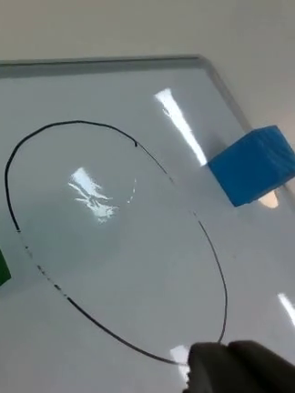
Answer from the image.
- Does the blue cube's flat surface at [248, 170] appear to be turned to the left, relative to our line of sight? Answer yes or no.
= yes
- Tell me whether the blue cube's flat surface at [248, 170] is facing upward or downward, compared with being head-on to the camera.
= down
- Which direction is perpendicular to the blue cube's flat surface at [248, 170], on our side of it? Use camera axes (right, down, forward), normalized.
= x=-0.51, y=0.18, z=-0.84
